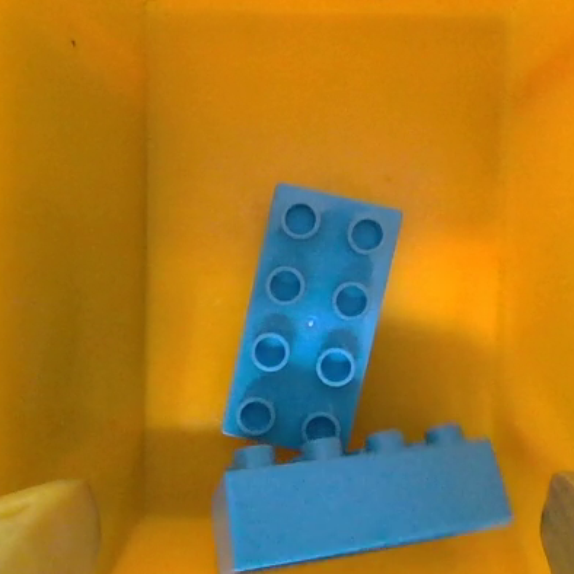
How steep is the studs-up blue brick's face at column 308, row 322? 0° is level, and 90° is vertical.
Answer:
0 degrees
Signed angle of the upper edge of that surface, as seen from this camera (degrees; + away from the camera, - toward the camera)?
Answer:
-7
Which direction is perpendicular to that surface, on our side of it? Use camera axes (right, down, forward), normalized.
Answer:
[-0.04, 0.06, -1.00]
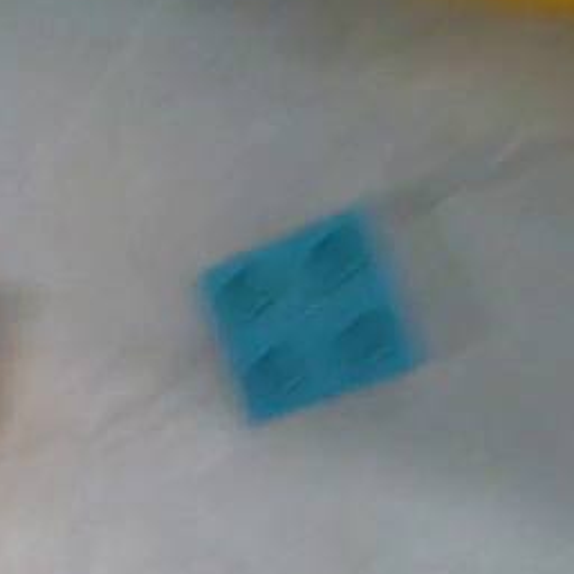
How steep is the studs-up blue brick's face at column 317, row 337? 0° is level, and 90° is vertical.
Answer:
1 degree
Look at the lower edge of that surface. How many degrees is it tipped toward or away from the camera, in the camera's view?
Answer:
8 degrees toward
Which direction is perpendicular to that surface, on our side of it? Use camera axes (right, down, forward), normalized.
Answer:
[-0.03, -0.19, -0.98]
